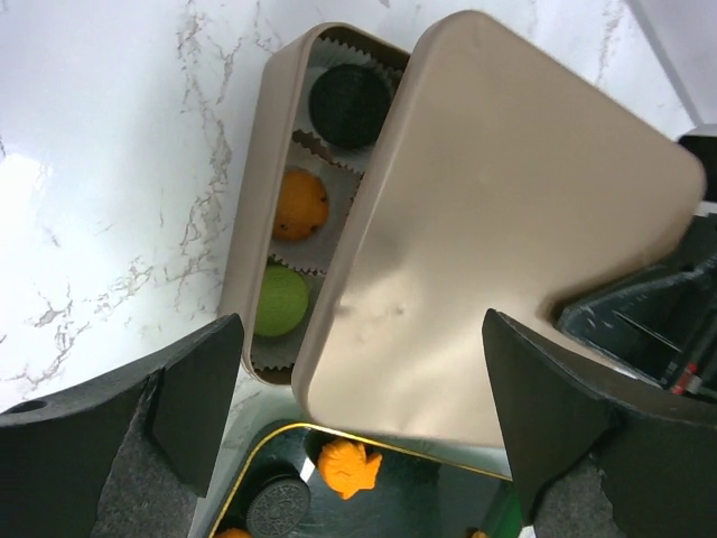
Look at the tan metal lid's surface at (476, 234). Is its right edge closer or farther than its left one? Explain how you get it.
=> Normal (right, down, forward): [0.34, 0.25, -0.91]
Result: farther
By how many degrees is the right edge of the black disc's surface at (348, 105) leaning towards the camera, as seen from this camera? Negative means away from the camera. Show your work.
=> Normal (right, down, forward): [0.16, 0.33, -0.93]
Result: -8
